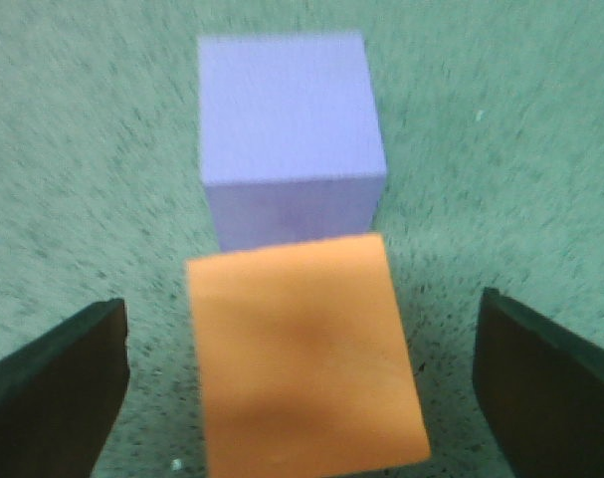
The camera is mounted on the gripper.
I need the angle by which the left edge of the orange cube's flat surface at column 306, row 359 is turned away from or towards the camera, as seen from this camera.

Towards by 1 degree

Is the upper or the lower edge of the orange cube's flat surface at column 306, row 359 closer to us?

Lower

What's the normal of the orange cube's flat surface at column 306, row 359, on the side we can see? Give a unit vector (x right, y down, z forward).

x=0.01, y=-0.42, z=-0.91

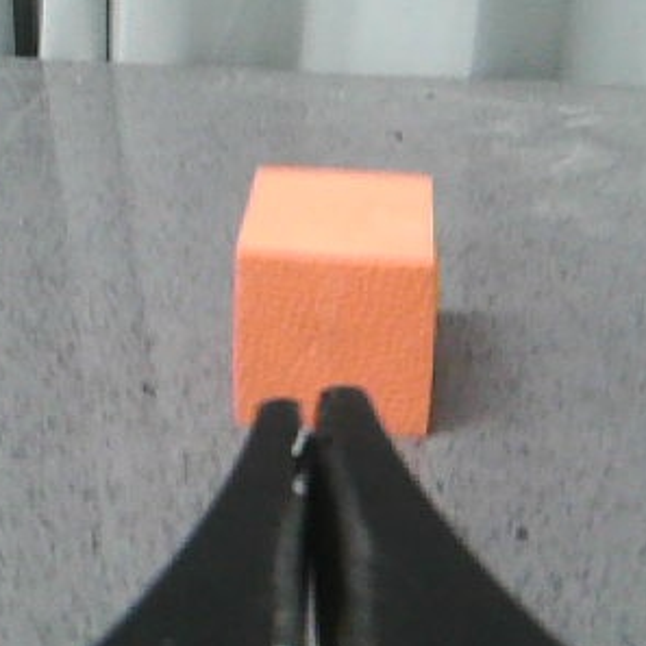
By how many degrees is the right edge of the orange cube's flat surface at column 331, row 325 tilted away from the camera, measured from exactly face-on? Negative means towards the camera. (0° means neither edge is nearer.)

-4

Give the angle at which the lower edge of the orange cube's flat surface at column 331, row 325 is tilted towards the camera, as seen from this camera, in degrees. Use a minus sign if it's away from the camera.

-31

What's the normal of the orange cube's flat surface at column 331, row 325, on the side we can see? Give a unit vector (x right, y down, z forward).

x=-0.07, y=0.51, z=-0.86

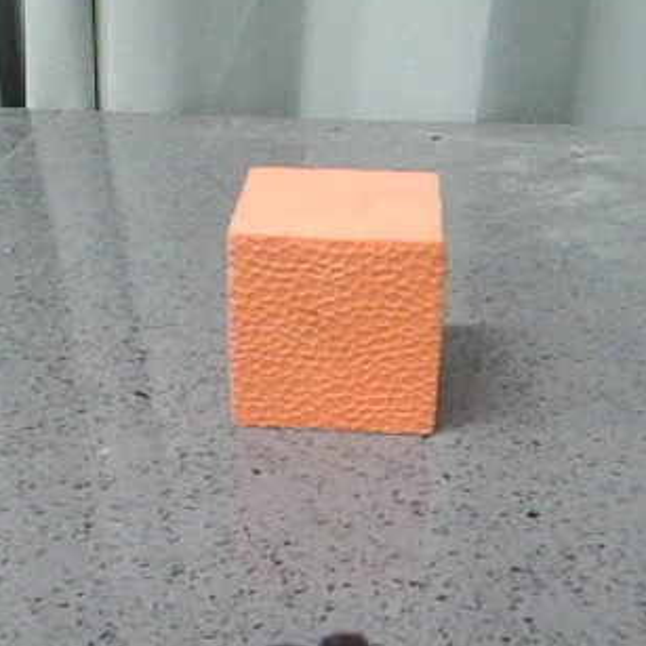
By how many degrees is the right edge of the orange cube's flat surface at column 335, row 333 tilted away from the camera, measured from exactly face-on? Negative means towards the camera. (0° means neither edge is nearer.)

-4

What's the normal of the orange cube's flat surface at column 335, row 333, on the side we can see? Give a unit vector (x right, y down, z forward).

x=-0.07, y=0.43, z=-0.90

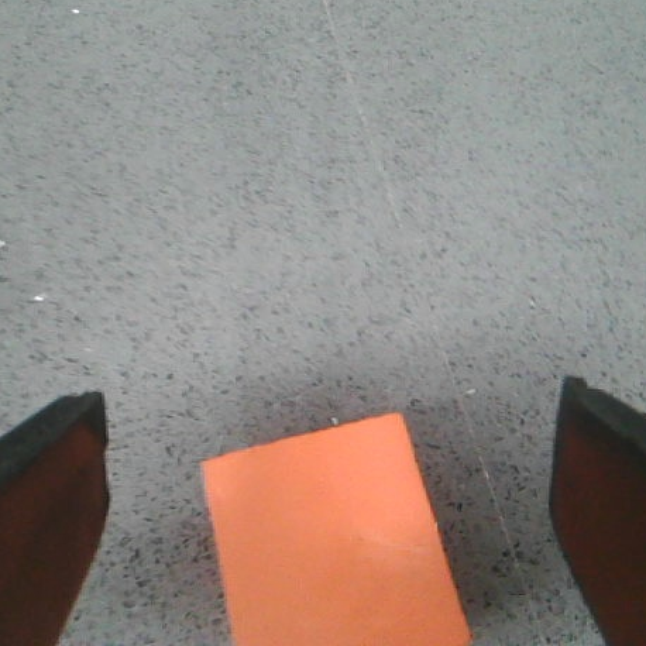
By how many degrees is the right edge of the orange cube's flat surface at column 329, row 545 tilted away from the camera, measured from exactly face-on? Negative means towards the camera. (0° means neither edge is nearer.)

5

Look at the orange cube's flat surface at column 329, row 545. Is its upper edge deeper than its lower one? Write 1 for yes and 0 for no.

1

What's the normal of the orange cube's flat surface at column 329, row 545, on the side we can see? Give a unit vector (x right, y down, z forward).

x=0.07, y=-0.47, z=-0.88

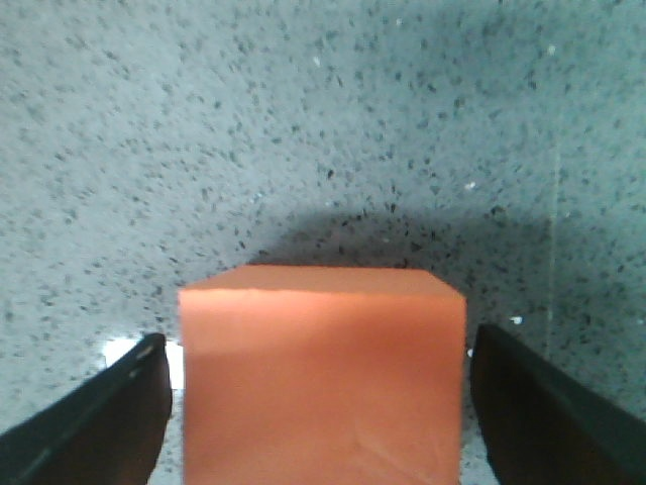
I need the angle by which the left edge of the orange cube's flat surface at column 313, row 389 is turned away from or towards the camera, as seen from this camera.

Away by 4 degrees

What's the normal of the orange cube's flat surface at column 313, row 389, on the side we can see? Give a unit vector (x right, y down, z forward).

x=-0.04, y=0.03, z=-1.00

